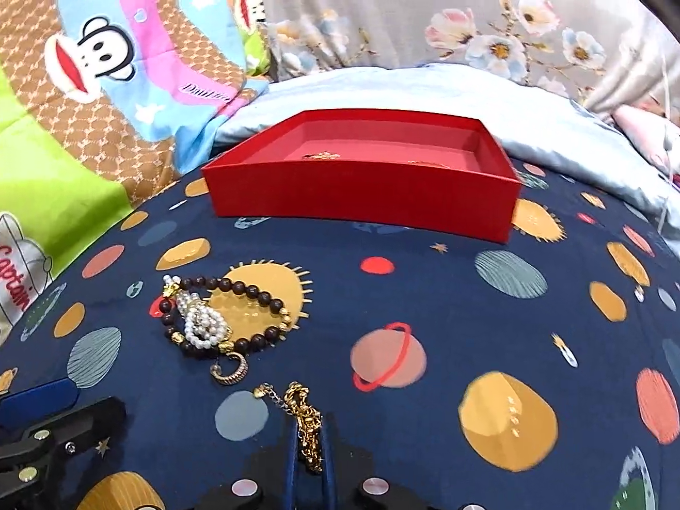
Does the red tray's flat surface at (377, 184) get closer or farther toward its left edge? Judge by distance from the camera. Farther.
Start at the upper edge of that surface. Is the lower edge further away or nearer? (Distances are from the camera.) Further away.
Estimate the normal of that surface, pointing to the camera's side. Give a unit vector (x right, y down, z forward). x=-0.27, y=0.60, z=-0.76
